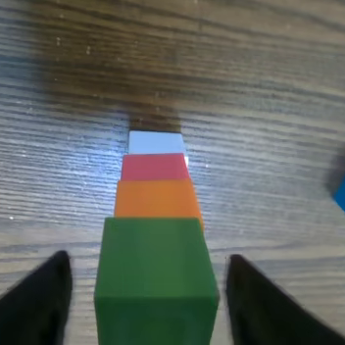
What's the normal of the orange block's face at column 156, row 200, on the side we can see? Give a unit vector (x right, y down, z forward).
(0.03, -0.88, -0.47)

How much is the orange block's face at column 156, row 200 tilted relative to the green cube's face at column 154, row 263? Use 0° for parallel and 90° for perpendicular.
1 degree

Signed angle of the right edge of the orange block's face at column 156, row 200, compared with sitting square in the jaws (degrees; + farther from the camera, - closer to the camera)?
2

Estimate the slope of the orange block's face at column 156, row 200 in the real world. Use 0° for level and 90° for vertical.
90 degrees

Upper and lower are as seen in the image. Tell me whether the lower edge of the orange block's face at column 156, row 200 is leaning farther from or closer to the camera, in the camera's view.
closer

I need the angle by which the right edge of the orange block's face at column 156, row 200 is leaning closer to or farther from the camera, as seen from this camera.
1 degree farther

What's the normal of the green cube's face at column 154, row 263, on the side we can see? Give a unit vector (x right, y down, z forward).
(0.06, -0.88, -0.47)

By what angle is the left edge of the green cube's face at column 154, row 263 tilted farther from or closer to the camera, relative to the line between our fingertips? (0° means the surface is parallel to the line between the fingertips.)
3 degrees closer

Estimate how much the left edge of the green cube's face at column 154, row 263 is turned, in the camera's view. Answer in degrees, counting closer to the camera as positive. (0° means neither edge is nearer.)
3

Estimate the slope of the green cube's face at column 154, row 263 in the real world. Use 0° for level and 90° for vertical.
89 degrees

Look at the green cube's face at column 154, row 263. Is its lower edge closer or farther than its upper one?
closer

